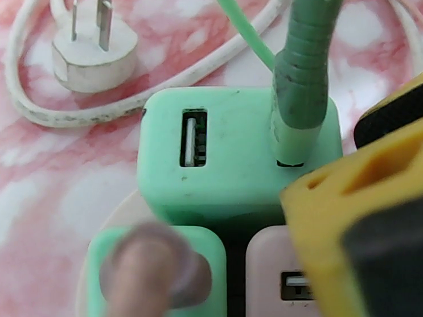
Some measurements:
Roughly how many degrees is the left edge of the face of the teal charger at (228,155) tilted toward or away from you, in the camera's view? 3 degrees away from me.
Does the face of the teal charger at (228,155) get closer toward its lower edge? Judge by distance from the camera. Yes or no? Yes.
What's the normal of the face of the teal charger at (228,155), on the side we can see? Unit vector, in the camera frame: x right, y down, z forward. (-0.09, -0.37, -0.93)
